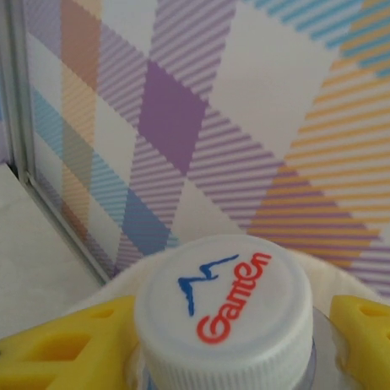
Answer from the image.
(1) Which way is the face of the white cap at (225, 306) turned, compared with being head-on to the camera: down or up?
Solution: up
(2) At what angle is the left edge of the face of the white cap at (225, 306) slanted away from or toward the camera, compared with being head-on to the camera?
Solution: 6° away from the camera
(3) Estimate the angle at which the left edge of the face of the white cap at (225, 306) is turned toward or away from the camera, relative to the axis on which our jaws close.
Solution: 3° away from the camera
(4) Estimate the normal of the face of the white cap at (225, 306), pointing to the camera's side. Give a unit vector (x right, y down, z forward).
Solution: [-0.14, -0.80, -0.58]
